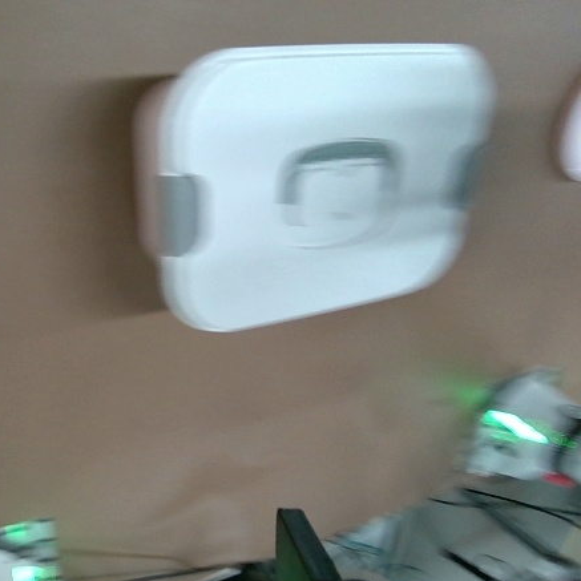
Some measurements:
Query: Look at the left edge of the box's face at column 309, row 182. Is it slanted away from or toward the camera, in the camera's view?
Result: Toward the camera
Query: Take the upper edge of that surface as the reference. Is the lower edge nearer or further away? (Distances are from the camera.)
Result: Further away
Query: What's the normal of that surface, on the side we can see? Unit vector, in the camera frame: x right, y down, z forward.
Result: (0.58, 0.37, -0.73)
